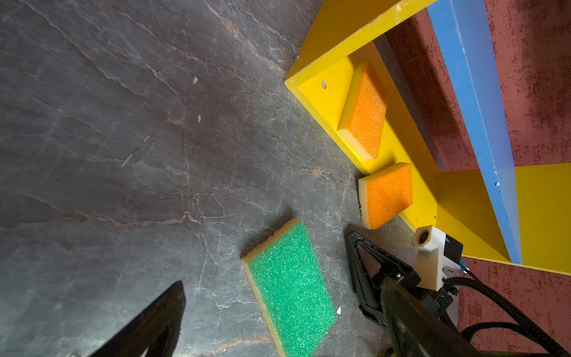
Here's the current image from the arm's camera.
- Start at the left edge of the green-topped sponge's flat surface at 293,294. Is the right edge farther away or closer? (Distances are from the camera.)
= Farther away.
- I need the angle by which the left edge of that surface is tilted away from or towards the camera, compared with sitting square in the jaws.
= Towards by 38 deg.
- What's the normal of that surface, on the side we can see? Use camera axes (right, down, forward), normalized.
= [0.64, -0.05, -0.77]
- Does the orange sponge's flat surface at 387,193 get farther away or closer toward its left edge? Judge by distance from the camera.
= Closer.
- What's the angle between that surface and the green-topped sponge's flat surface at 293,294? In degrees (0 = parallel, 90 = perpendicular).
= 9 deg.
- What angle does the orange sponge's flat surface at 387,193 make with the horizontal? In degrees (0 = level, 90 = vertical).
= 9 deg.
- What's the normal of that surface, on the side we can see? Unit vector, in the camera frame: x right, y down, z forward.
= [0.53, 0.04, -0.85]
